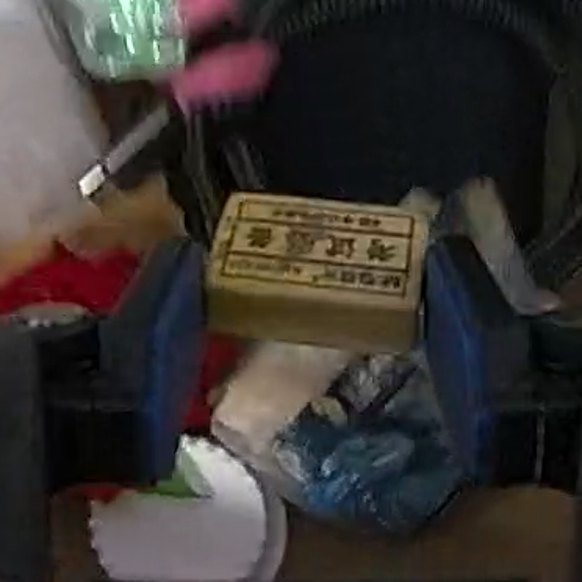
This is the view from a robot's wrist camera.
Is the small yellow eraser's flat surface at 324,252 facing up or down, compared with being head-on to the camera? Up.
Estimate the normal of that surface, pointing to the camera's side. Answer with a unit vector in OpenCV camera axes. [-0.01, -0.67, -0.75]
